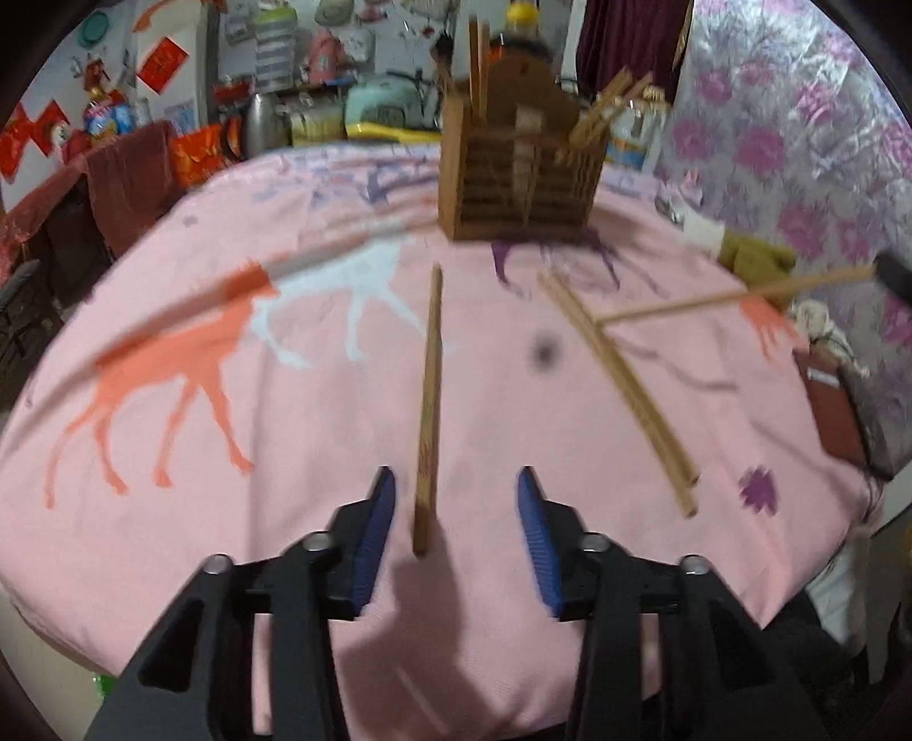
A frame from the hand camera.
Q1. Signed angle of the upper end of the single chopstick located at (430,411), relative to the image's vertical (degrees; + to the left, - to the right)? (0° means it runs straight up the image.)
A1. -3

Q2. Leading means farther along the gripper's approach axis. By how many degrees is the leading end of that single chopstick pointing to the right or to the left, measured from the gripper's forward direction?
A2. left by 1 deg

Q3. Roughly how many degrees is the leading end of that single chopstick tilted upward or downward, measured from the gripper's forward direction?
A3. up by 33 deg

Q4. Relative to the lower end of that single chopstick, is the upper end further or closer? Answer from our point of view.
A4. further

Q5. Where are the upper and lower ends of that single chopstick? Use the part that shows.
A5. (438,264) and (424,558)

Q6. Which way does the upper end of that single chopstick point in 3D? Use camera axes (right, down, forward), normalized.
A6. (-0.01, -0.71, 0.70)

